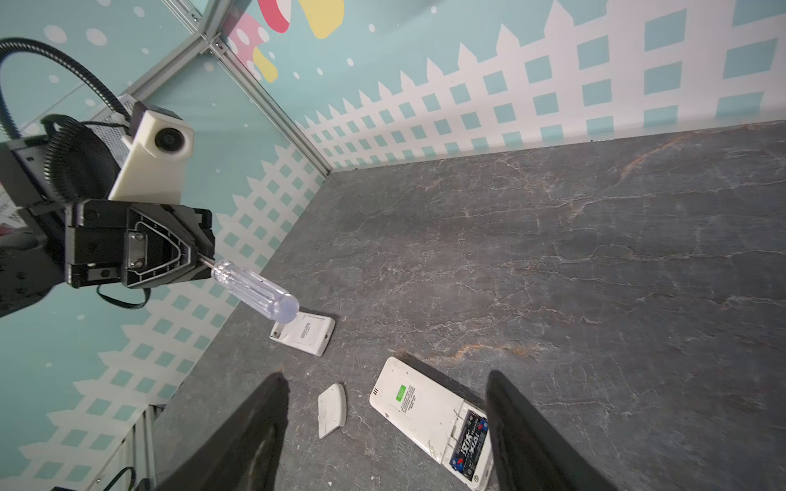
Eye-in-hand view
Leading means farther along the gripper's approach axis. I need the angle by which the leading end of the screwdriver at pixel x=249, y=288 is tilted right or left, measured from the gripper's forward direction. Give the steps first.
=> Ends: left x=197, y=257; right x=296, y=316
Axis, right to left (right, down, forward): (-0.84, -0.25, 0.48)
Fingers: (-0.03, -0.48, 0.88)
Result: Left by 55°
